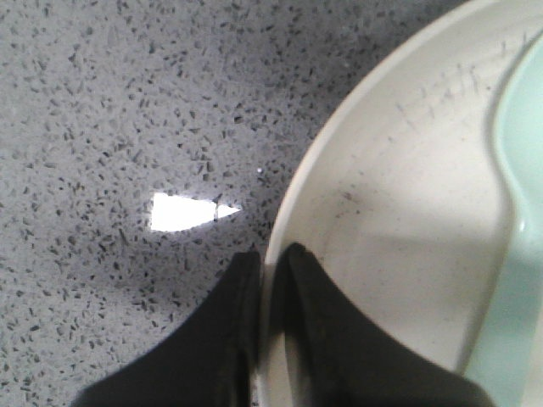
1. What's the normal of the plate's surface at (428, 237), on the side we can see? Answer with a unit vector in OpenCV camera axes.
(-0.02, 0.20, -0.98)
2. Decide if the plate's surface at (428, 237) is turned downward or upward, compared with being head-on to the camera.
Down.
